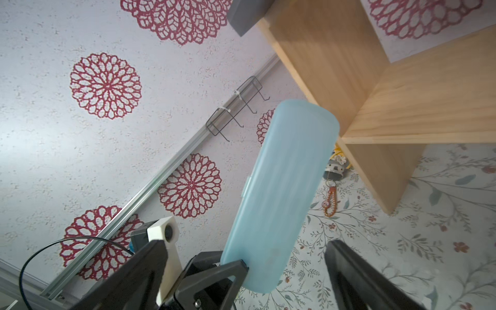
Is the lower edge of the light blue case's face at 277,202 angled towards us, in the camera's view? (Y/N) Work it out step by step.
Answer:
Normal (right, down, forward): x=-0.06, y=0.13, z=-0.99
Result: N
